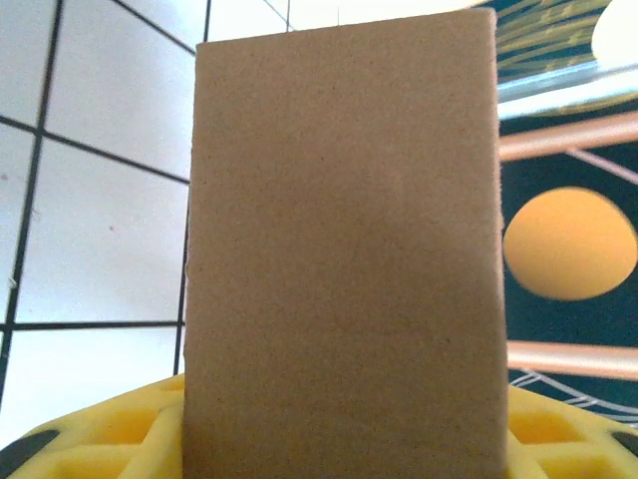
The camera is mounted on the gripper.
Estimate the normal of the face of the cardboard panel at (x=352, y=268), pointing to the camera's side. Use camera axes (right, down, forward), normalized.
x=-0.14, y=-0.04, z=-0.99
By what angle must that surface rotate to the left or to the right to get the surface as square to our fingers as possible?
turn it to the right by 9 deg
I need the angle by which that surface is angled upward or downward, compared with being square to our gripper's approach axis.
upward by 29 deg
